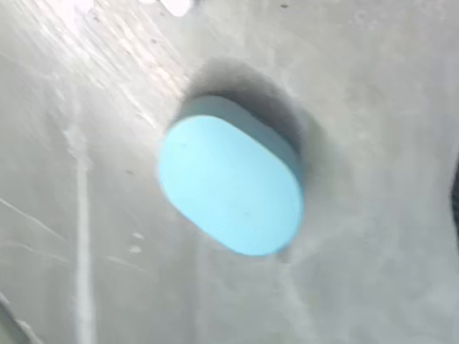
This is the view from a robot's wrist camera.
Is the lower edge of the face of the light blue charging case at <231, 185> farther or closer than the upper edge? Farther.
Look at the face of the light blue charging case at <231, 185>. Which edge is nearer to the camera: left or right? The right edge.
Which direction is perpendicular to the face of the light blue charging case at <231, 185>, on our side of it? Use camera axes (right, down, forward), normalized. [-0.15, 0.47, -0.87]
